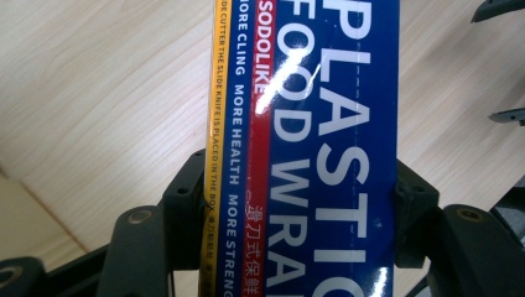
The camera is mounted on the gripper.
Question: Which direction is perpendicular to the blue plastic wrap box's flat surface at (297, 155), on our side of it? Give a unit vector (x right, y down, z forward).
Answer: [0.02, -0.08, -1.00]

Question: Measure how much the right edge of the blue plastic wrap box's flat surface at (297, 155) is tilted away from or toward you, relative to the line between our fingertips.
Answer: away by 1°

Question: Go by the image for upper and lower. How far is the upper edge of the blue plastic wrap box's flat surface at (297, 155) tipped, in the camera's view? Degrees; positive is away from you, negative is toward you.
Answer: 3

